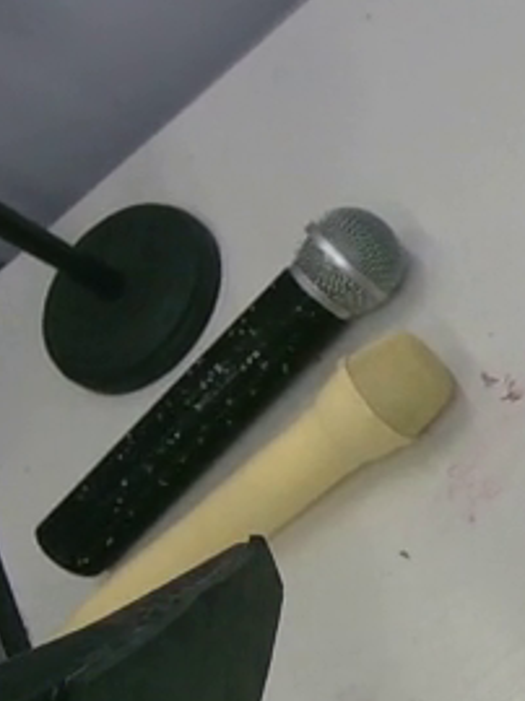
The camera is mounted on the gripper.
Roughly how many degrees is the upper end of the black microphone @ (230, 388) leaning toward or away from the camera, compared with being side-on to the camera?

toward the camera by 19 degrees

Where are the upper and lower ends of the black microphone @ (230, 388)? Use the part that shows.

(388, 227) and (58, 564)

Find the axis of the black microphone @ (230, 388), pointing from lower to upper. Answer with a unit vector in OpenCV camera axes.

[0.66, -0.70, -0.26]

